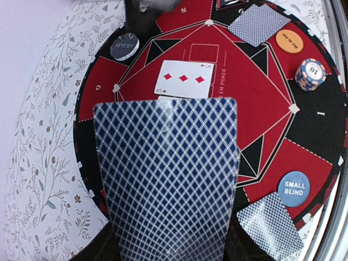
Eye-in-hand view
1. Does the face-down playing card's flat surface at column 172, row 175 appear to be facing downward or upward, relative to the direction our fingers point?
Up
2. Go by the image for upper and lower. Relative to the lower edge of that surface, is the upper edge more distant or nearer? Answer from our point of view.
Nearer
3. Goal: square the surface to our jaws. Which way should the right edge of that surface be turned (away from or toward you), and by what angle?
Turn it toward me by 1 deg
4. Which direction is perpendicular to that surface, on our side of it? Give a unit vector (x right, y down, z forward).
x=0.03, y=0.10, z=-0.99
